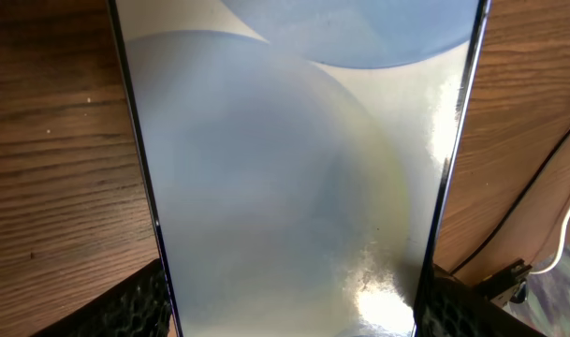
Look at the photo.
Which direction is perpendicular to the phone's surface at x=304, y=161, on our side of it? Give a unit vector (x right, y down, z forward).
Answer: (0.01, 0.38, -0.93)
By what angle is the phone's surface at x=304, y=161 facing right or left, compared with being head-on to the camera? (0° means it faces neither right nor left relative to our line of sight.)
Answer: 4° right
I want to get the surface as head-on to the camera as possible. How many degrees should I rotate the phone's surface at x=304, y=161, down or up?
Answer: turn it 21° up
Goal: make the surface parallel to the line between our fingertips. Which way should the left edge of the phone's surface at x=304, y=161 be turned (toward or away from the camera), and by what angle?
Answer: turn it 4° away from the camera
